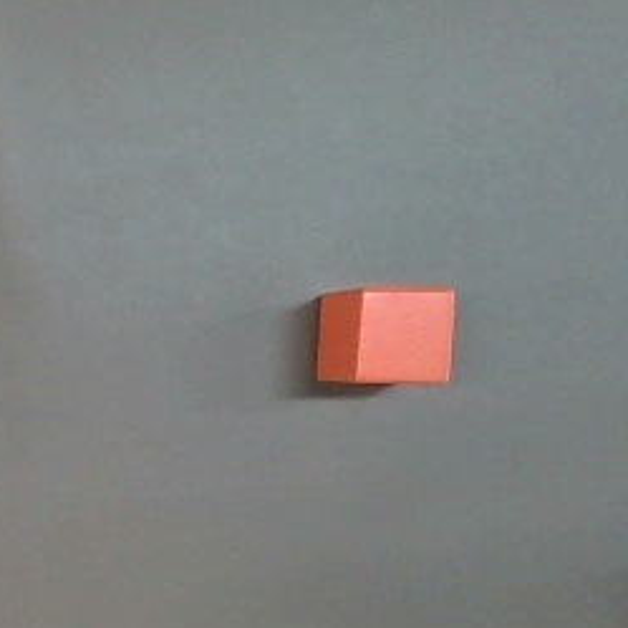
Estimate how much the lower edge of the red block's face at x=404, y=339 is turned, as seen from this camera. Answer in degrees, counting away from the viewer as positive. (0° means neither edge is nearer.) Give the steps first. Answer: Normal (right, down, forward): x=0.44, y=-0.09, z=-0.89
Result: -4
